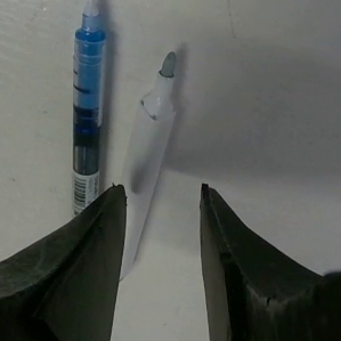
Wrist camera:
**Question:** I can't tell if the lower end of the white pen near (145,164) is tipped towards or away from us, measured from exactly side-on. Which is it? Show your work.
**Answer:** Ends: lower (122,279); upper (167,51)
Axis, upper to lower (right, down, forward): (-0.18, 0.74, 0.64)
Result: away from us

